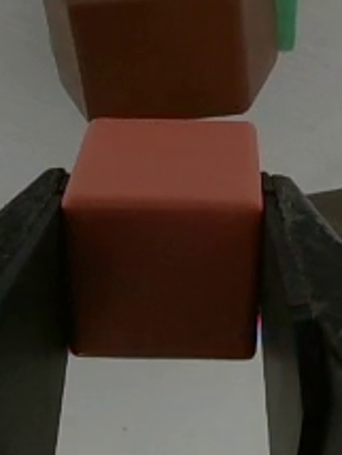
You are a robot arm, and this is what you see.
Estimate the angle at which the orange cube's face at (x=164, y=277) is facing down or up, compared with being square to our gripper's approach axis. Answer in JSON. {"direction": "up", "degrees": 29}
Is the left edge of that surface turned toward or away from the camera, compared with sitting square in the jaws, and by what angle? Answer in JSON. {"direction": "none", "degrees": 0}
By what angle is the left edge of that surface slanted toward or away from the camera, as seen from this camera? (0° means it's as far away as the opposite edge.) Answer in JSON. {"direction": "away", "degrees": 3}
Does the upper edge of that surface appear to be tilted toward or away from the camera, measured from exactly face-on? Toward
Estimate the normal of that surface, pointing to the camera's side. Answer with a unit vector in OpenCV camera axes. x=-0.04, y=0.51, z=-0.86
